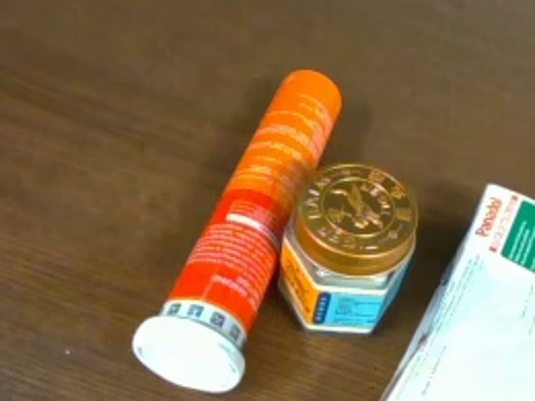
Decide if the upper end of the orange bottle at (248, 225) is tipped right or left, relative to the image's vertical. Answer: Right
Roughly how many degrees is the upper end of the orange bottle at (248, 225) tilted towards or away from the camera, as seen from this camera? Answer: Away by 41°
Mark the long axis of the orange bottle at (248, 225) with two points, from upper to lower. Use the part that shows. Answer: (319, 73) and (175, 383)
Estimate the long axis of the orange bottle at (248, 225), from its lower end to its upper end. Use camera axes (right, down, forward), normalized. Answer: x=0.31, y=-0.69, z=0.65
